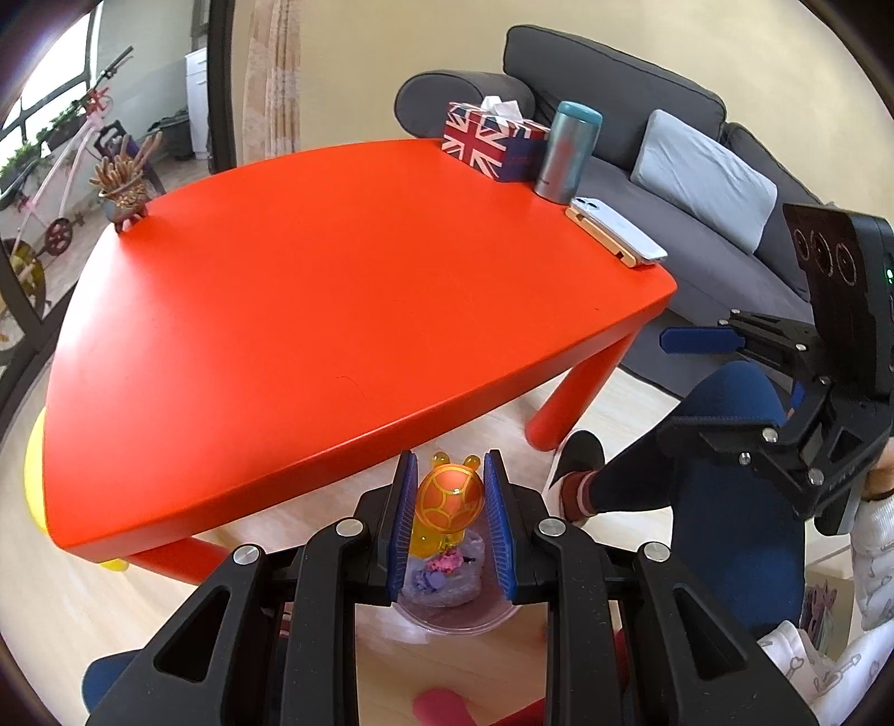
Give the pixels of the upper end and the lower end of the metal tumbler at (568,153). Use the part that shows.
(583,105) and (551,201)

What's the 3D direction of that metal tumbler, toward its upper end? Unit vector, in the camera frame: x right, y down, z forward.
[0.14, -0.63, -0.76]

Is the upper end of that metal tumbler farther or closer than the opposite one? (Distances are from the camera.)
Closer.

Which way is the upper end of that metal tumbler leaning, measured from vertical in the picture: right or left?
Right.

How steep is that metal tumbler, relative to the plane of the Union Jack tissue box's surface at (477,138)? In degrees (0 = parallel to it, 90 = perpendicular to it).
1 degree.

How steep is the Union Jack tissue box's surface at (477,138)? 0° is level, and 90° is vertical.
89 degrees.

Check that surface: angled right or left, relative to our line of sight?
Left.

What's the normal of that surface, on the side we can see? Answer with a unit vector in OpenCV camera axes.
[-0.83, 0.36, -0.43]

